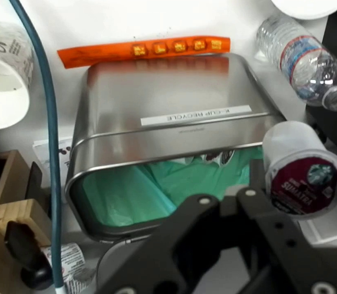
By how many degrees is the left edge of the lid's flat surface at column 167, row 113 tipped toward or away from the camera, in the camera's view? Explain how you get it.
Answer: Normal (right, down, forward): [-0.10, -0.74, -0.66]
Result: Away by 9°.
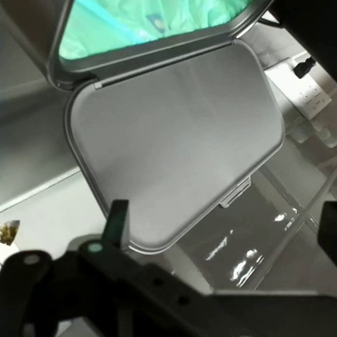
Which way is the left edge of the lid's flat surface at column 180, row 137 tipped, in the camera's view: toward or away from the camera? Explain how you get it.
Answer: Normal (right, down, forward): [0.66, -0.22, -0.72]
Result: Toward.
